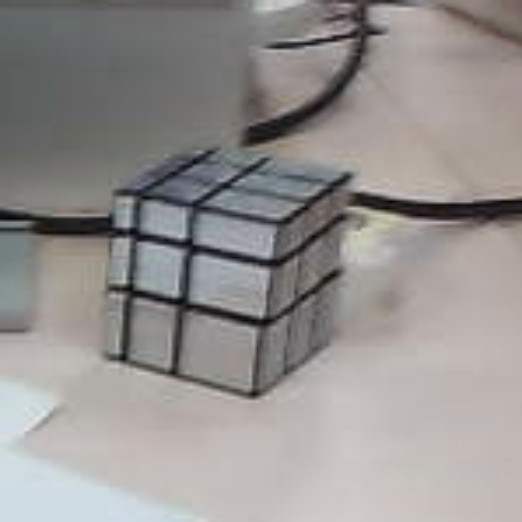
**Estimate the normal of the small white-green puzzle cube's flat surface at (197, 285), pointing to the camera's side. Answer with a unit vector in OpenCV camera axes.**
[-0.41, 0.26, -0.87]

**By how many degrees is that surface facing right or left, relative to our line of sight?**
27 deg left

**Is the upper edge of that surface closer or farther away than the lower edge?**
closer

